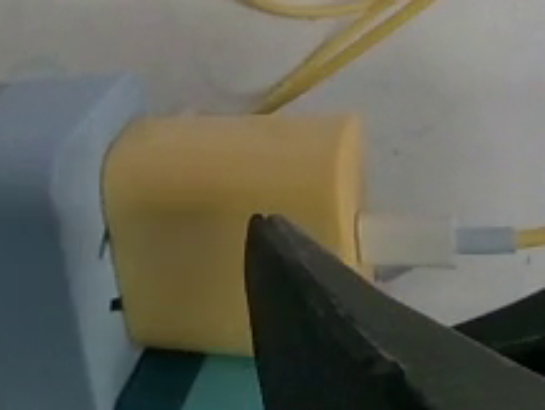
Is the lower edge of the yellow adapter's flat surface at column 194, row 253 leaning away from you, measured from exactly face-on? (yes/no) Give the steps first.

Normal (right, down, forward): [-0.17, 0.44, -0.88]
Result: Yes.

